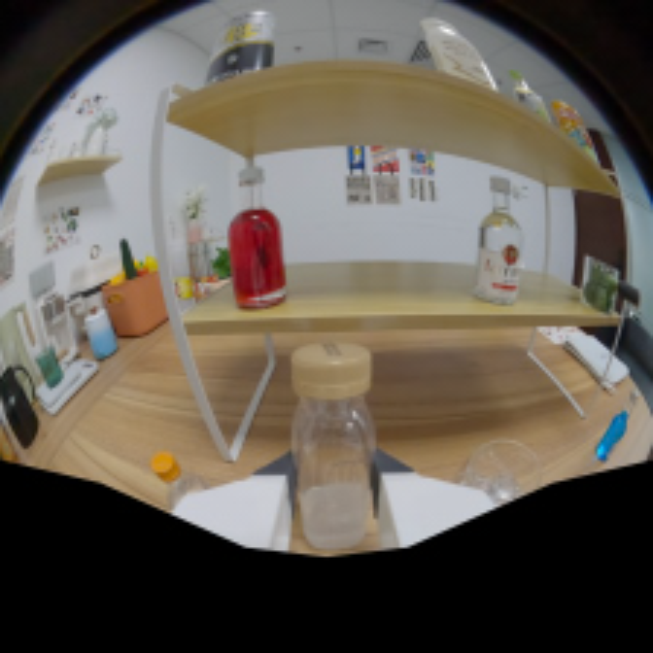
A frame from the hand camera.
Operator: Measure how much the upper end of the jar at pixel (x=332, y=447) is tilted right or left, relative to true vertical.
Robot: 0 deg
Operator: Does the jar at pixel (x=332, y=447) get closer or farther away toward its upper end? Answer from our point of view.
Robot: closer
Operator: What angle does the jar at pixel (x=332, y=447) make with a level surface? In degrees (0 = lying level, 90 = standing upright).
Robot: 72 deg
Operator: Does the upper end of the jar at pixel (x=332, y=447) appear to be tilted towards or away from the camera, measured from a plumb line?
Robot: away from the camera
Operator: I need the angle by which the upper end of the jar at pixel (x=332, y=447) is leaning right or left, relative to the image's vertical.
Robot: 3 deg left
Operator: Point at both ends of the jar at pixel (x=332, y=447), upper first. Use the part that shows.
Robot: (x=327, y=342) and (x=337, y=547)
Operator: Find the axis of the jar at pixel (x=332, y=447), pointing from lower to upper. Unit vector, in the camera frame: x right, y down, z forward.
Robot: x=-0.05, y=-0.99, z=-0.10
